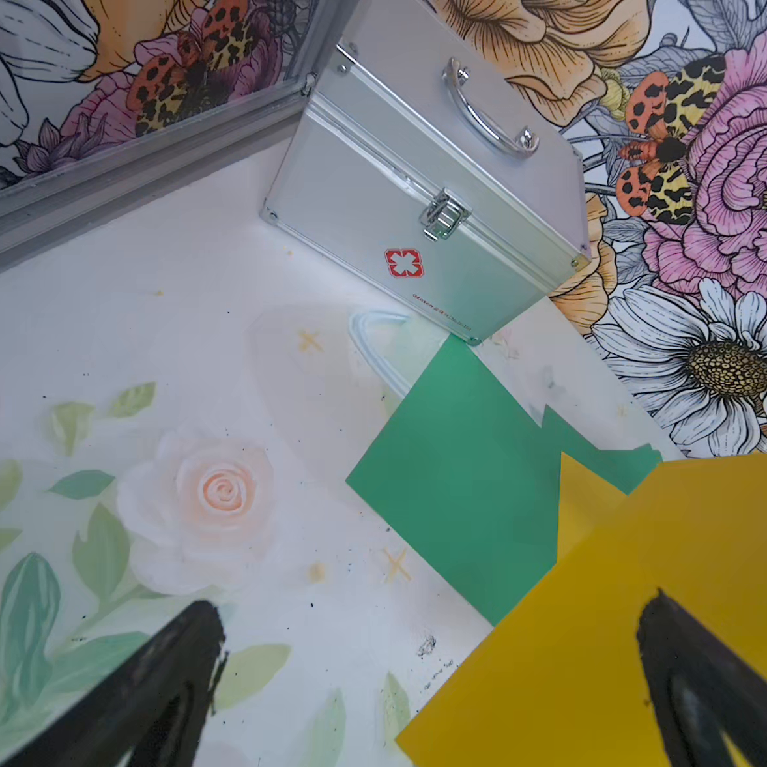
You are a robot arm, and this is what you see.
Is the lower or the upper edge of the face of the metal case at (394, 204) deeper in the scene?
The lower edge.
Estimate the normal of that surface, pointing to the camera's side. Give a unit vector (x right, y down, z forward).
[-0.19, 0.83, -0.53]
